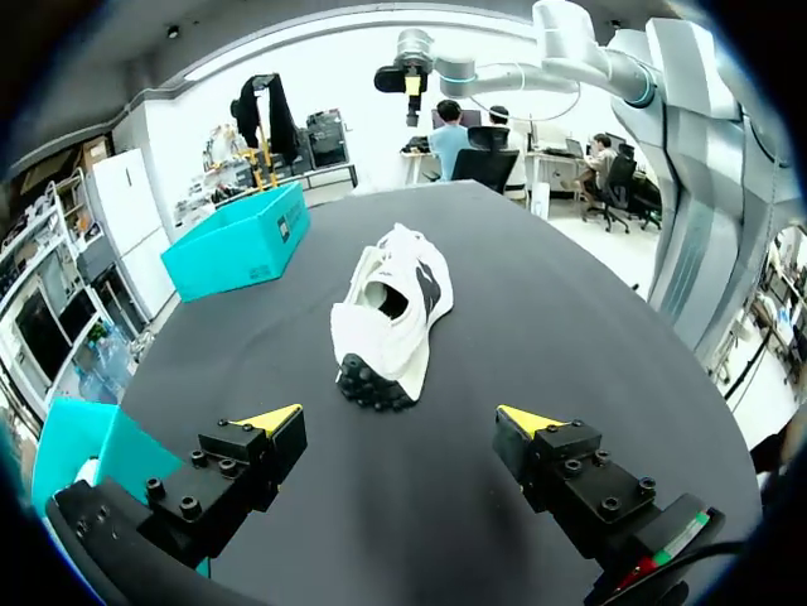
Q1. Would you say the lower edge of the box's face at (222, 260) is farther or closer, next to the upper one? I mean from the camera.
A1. Farther.

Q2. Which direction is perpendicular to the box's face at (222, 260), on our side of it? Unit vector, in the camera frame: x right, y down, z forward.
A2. [0.14, 0.59, -0.80]

